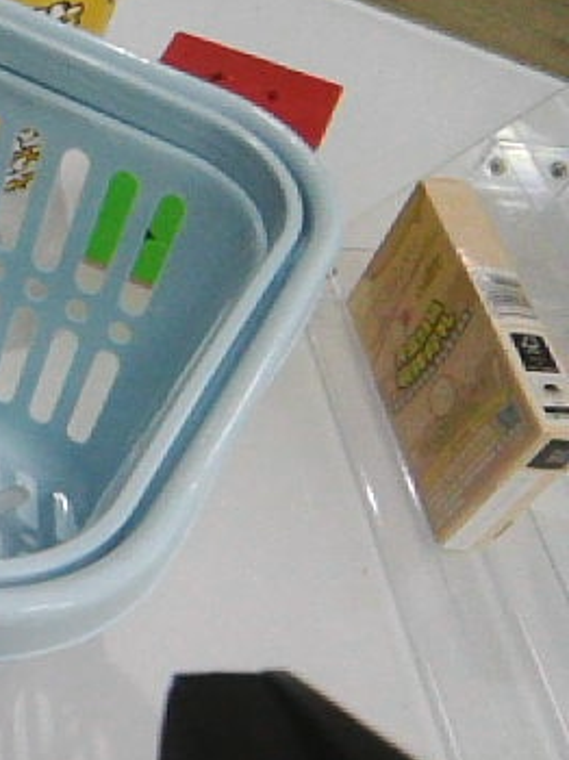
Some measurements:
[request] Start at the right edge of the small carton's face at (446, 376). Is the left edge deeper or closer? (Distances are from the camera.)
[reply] Deeper
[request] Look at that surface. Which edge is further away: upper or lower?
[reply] Upper
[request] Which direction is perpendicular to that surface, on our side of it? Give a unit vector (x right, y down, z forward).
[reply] x=-0.90, y=-0.07, z=-0.43
